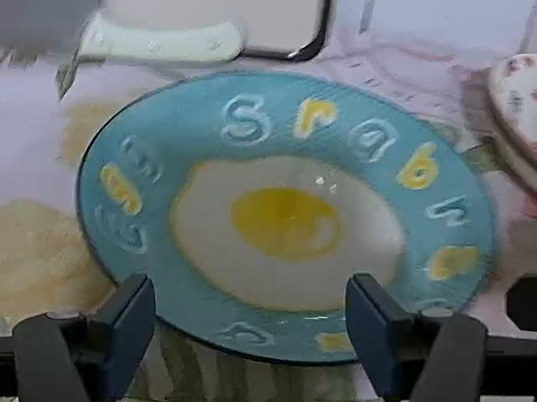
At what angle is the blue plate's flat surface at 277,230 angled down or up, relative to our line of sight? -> Up by 46 degrees.
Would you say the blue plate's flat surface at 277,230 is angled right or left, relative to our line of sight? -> Right.
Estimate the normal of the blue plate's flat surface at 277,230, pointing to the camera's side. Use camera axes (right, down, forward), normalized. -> (0.15, -0.74, -0.66)
